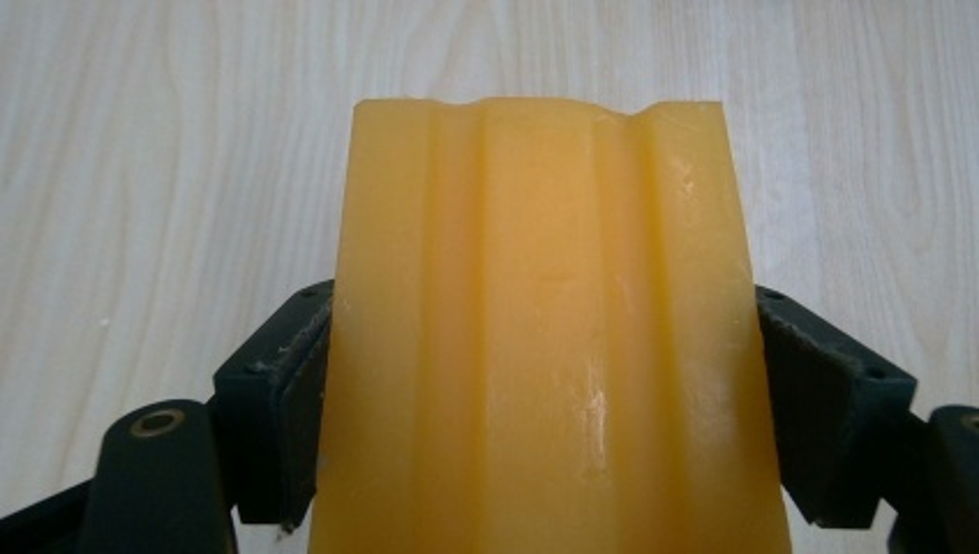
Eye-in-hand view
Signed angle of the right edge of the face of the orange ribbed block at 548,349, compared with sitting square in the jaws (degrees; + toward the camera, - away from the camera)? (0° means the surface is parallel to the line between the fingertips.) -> 1
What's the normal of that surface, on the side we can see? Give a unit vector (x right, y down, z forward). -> [-0.01, -0.24, -0.97]
